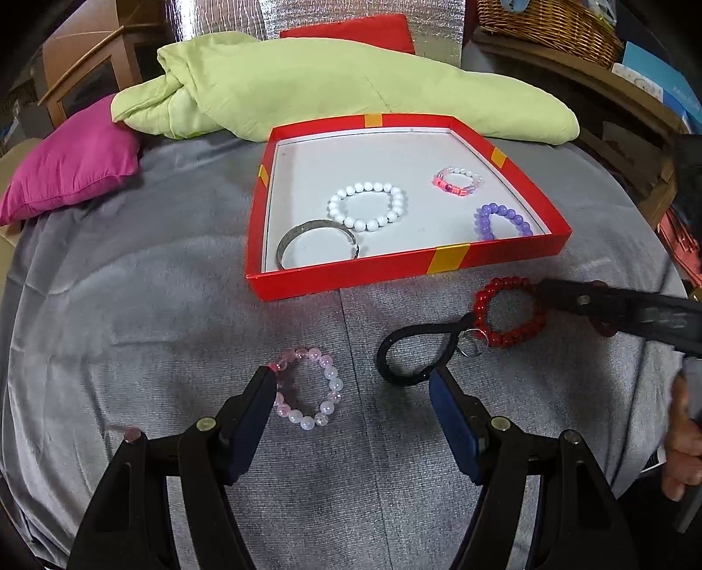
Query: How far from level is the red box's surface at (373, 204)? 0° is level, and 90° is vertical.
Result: 1°.
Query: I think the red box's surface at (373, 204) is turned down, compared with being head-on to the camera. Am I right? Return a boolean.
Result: False
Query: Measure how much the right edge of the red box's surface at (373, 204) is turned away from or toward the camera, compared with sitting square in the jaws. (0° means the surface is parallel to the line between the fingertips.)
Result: 4° toward the camera.
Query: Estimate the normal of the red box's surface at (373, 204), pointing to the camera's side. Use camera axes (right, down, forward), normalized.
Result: x=-0.06, y=-0.58, z=-0.81
